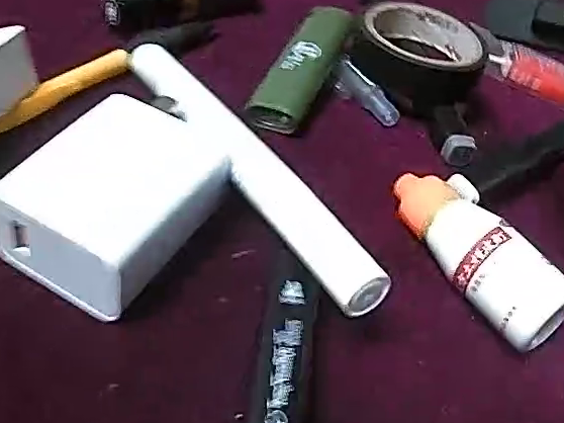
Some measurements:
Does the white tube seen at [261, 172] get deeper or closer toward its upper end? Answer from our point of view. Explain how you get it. Ends: upper [141, 43]; lower [375, 307]
Axis, lower to upper (right, down, forward): (-0.54, -0.65, 0.53)
Result: Deeper.
